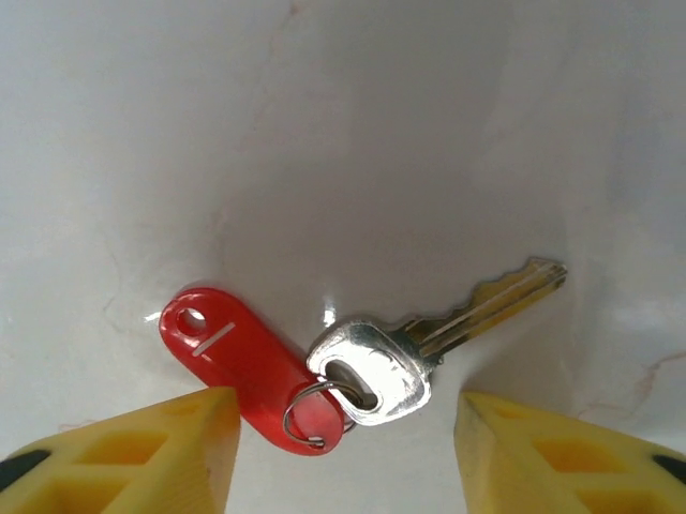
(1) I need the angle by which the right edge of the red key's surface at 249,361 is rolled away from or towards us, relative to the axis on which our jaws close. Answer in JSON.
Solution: {"direction": "towards", "degrees": 5}
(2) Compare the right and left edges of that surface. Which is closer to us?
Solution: the right edge
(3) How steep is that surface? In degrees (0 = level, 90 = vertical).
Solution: 6°
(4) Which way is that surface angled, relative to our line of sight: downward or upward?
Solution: down
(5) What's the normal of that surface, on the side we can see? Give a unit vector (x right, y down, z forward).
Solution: [-0.09, 0.34, -0.94]
